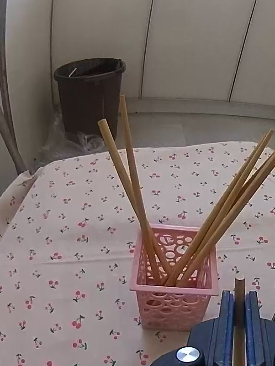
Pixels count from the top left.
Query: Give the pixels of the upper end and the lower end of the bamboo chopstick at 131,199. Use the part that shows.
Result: 104,118 and 165,278
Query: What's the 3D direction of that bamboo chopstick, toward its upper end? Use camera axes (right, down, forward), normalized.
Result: x=-0.35, y=-0.93, z=-0.14
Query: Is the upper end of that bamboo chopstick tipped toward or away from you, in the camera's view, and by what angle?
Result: 12° toward me.
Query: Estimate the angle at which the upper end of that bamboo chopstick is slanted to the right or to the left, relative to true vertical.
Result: 21° to the left.
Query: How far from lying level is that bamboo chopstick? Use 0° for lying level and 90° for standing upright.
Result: 54°.
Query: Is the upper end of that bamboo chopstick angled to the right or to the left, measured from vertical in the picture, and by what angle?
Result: 21° to the left.
